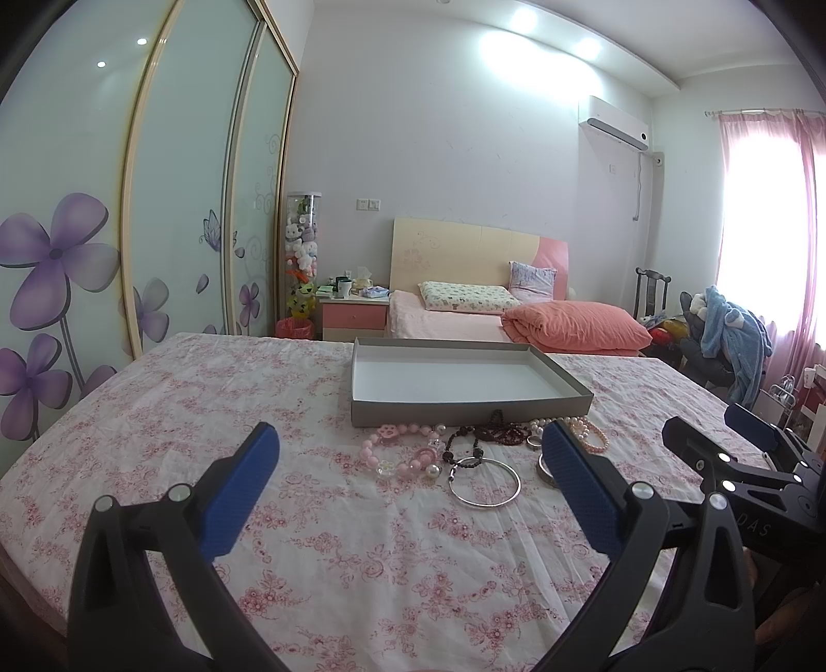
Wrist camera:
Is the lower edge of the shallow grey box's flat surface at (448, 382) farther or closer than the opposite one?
Closer
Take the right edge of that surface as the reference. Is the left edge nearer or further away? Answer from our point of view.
Nearer
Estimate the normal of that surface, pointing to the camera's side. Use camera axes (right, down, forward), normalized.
(0.09, -0.94, -0.33)
